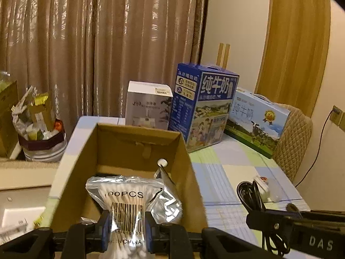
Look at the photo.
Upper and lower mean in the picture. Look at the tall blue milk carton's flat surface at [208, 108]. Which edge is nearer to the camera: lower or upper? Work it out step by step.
Normal (right, down, forward): (0.66, 0.43, -0.62)
Result: upper
